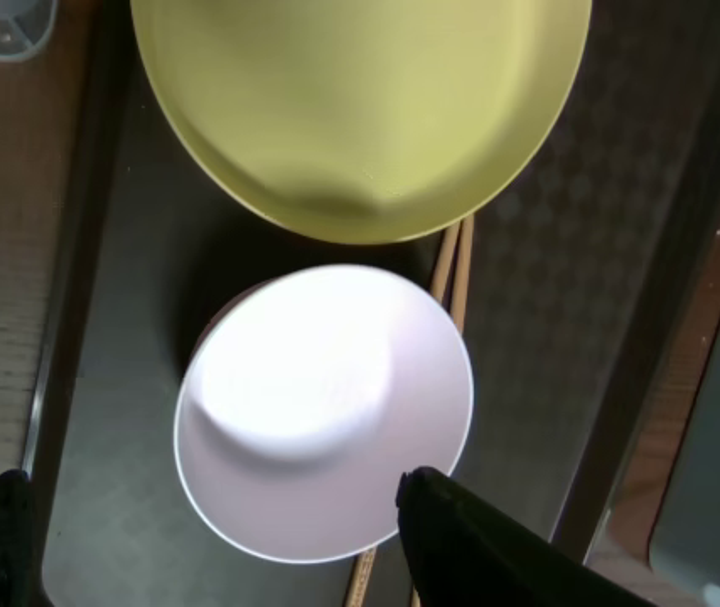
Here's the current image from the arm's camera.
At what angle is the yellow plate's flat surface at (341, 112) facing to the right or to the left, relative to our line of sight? to the right by 25°
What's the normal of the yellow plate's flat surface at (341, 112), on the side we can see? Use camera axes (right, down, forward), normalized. x=0.45, y=0.19, z=-0.87
